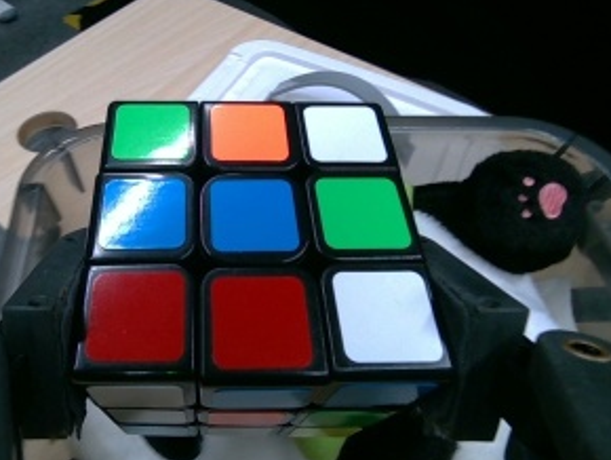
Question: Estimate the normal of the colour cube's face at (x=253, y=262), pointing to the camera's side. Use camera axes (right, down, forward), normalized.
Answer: x=0.17, y=-0.52, z=-0.84

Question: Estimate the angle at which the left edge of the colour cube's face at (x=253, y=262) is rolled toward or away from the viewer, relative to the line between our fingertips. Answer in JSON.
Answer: {"direction": "away", "degrees": 1}

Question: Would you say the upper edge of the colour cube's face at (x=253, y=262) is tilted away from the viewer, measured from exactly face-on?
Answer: yes

